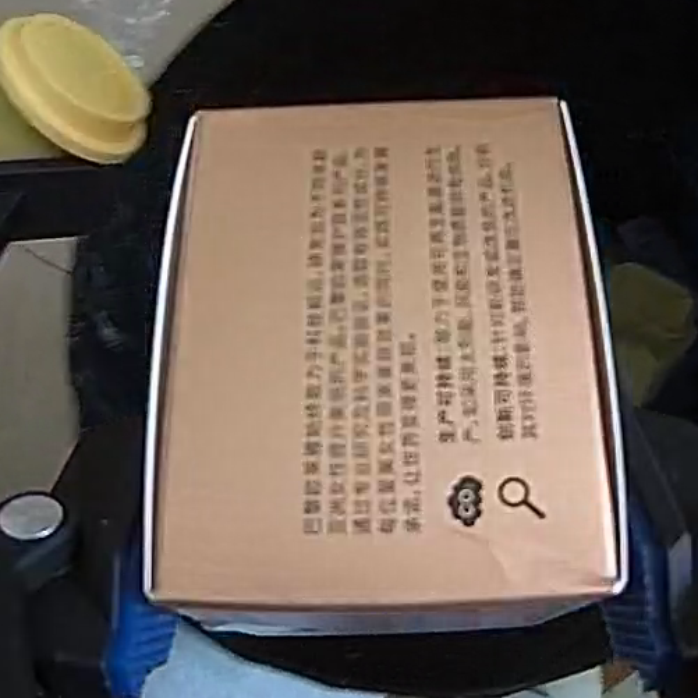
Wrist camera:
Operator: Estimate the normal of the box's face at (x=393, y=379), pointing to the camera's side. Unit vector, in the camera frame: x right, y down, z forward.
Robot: (-0.16, -0.35, -0.92)
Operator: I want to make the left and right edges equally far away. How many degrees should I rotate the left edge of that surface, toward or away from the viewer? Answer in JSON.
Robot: {"turn": "toward", "degrees": 7}
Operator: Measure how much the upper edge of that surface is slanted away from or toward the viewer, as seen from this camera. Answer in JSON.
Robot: {"direction": "away", "degrees": 19}
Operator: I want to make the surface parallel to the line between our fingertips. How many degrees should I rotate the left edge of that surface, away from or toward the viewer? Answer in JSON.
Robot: {"turn": "toward", "degrees": 7}
